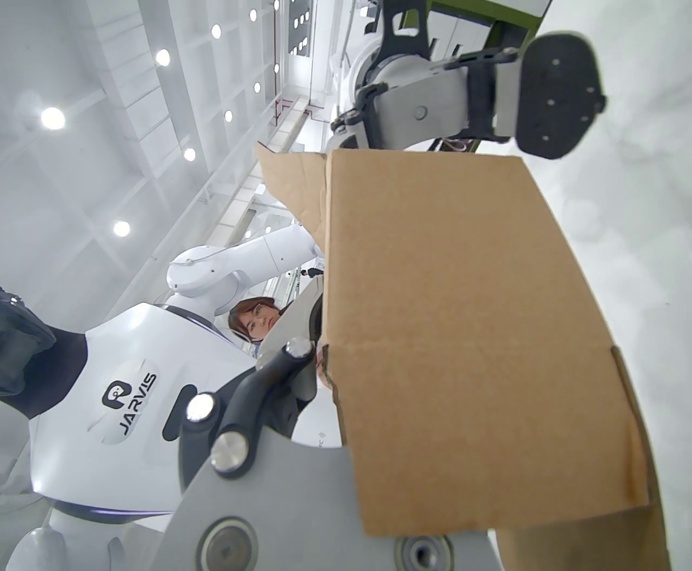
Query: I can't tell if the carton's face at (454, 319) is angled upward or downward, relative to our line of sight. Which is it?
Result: up
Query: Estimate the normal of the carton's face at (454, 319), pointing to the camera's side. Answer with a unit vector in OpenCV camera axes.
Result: (0.04, -0.47, -0.88)
